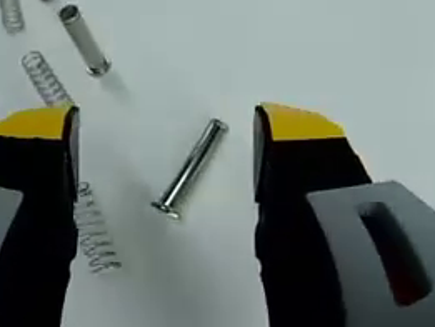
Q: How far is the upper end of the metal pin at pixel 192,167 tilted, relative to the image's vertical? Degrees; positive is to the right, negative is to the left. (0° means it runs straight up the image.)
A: 32
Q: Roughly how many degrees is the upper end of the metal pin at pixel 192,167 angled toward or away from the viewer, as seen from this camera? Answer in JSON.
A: {"direction": "away", "degrees": 10}
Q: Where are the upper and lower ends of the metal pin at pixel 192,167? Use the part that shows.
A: 219,120 and 162,212
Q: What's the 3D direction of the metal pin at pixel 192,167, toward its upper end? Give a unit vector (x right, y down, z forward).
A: (0.45, -0.87, 0.21)
